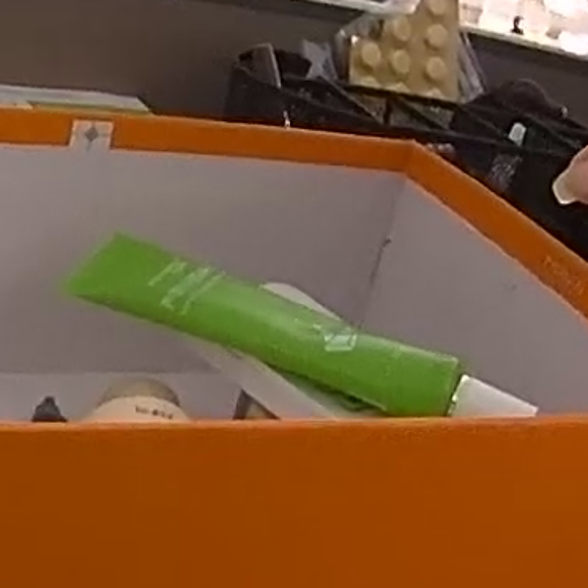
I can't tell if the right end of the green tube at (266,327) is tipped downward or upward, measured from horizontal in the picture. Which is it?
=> Down.
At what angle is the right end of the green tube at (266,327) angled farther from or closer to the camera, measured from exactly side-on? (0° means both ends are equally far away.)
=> Closer by 21°.
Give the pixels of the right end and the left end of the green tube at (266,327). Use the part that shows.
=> (453,406) and (76,253)
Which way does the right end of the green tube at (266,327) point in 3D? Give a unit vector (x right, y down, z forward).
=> [0.88, 0.32, -0.34]
